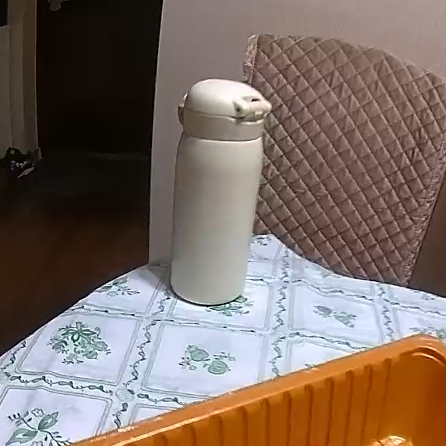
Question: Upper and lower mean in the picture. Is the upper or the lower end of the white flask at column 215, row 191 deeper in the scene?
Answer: The lower end

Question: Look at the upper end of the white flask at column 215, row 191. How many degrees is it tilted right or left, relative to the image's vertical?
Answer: 4 degrees right

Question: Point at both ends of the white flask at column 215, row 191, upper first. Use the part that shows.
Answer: column 225, row 79 and column 207, row 306

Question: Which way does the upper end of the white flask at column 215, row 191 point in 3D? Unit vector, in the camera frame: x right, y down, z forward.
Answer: [0.06, -0.90, -0.43]

